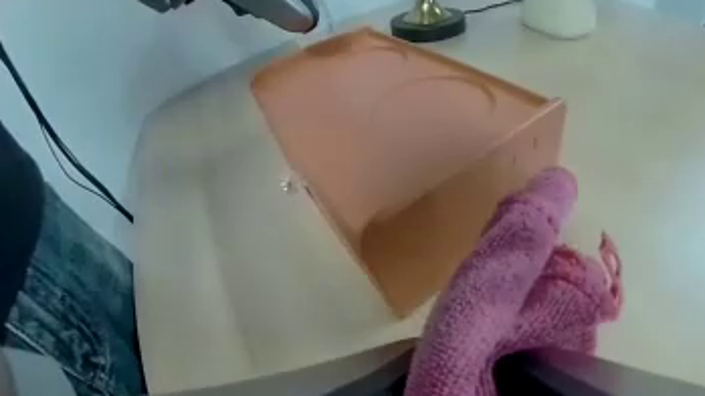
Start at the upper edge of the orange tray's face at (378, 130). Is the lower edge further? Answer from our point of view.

No.

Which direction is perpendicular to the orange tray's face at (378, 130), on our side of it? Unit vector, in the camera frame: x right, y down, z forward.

[-0.34, -0.66, -0.67]

